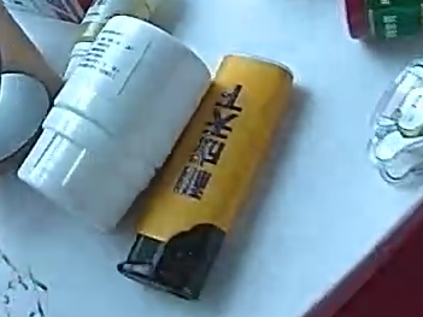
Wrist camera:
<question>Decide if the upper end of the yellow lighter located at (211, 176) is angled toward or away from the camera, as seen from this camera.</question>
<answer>Away from the camera.</answer>
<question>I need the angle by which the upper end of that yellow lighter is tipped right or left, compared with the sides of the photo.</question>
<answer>Right by 26 degrees.</answer>
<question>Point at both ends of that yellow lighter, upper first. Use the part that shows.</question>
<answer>(268, 59) and (153, 290)</answer>
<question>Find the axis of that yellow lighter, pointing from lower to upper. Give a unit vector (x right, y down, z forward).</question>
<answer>(0.42, -0.85, 0.32)</answer>
